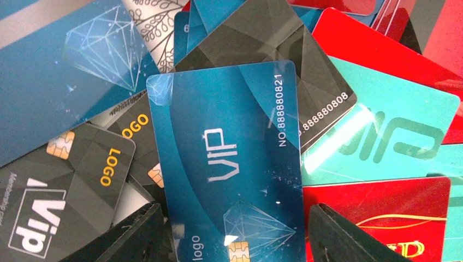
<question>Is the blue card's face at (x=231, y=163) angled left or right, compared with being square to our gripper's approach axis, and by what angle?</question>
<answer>1 deg right.</answer>
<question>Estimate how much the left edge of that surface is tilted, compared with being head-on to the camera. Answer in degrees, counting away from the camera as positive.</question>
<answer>0</answer>
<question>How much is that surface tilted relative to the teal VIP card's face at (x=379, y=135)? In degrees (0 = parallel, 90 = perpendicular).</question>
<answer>2 deg.</answer>
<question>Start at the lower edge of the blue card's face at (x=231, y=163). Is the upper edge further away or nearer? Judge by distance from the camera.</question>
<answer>Nearer.</answer>
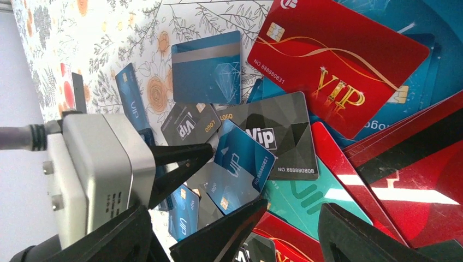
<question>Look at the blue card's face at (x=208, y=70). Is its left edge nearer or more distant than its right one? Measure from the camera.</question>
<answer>More distant.</answer>
